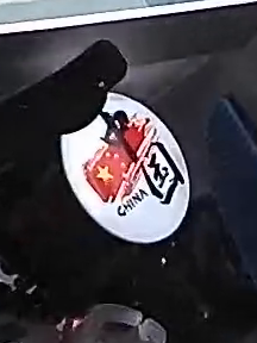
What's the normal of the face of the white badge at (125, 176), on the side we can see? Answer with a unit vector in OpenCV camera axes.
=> x=0.61, y=-0.38, z=-0.70
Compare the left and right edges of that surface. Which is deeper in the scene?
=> The right edge
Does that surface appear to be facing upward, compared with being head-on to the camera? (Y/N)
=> Y
